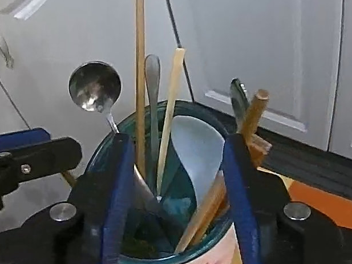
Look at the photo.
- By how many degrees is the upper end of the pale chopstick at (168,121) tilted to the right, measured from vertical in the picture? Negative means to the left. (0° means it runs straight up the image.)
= 9
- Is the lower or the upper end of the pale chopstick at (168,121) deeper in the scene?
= the lower end
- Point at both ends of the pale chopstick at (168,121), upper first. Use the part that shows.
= (179,47) and (156,194)
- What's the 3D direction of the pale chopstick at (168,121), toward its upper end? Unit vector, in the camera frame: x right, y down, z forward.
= (0.15, -0.88, -0.45)
